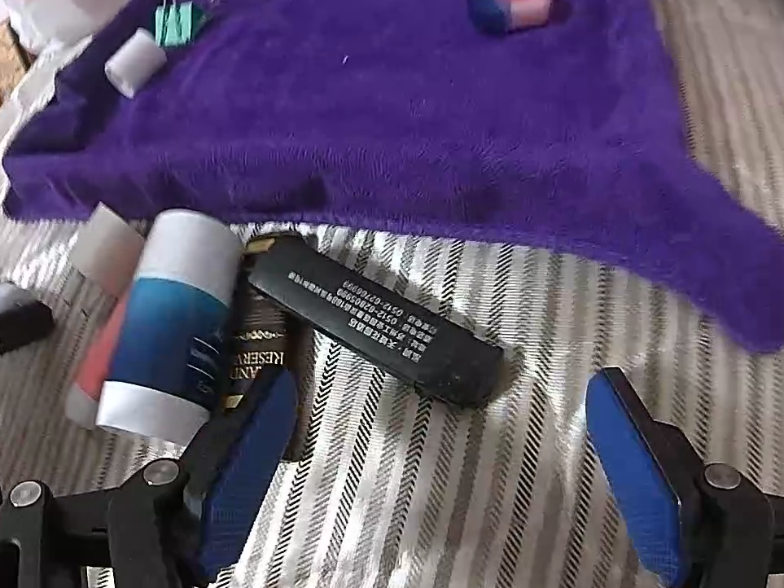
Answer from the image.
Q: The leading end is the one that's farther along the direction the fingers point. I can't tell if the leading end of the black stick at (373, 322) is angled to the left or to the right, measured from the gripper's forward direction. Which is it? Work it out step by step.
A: Ends: left (249, 242); right (501, 396)
Axis, right to left (right, down, forward): (-0.82, -0.47, 0.33)
Fingers: (0.09, -0.35, 0.93)
Result: Left.
